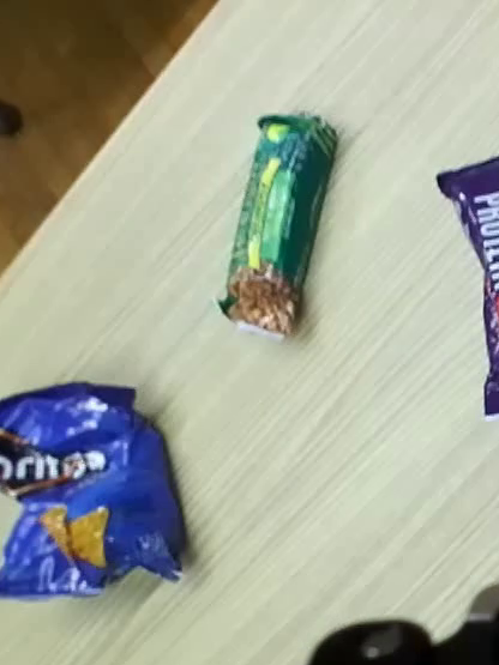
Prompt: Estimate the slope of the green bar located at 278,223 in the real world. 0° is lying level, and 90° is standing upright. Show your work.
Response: Ends: upper 303,110; lower 254,333
Axis, lower to upper (right, down, forward): (0.21, -0.98, -0.01)
Up: (-0.69, -0.15, -0.71)
Result: 1°

